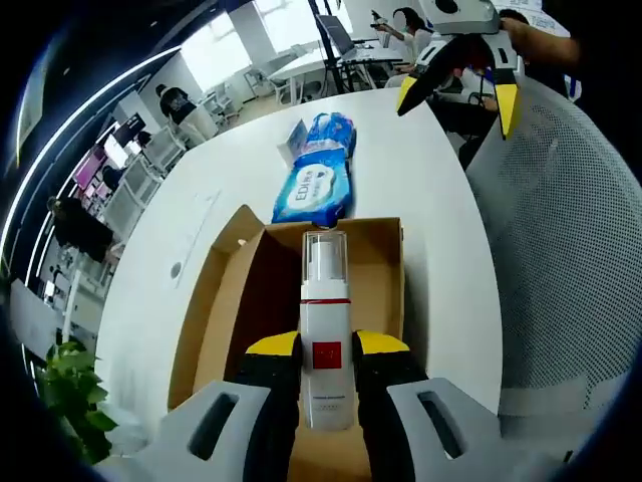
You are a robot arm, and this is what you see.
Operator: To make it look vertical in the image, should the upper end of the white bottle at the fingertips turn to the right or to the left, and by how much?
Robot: Turn it right by 2 deg
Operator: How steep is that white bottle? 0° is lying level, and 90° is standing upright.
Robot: 11 deg
